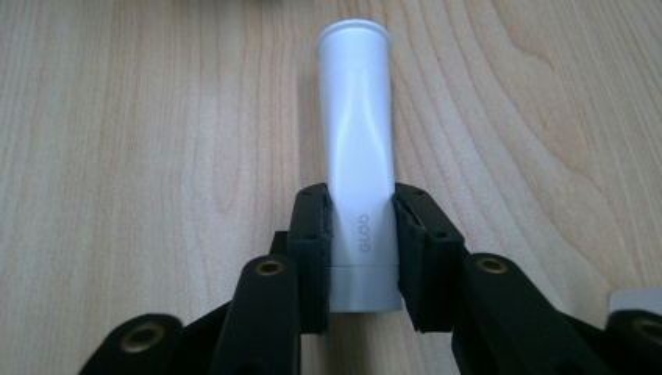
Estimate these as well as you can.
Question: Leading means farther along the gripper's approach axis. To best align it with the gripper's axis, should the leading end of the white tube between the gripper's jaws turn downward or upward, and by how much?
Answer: Turn it down by 63 deg

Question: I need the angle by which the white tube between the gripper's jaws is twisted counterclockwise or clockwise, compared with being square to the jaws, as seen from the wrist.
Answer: CCW by 2 deg

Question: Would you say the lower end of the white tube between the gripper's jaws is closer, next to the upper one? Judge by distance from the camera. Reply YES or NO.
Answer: YES

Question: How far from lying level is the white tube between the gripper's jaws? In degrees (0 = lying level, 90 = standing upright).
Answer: 10 deg

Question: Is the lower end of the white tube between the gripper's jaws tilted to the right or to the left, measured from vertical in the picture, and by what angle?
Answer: Right by 3 deg

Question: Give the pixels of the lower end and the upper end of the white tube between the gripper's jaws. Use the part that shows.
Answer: 367,311 and 354,20

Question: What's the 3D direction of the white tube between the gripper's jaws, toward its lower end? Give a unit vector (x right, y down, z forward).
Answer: x=0.03, y=0.99, z=-0.15

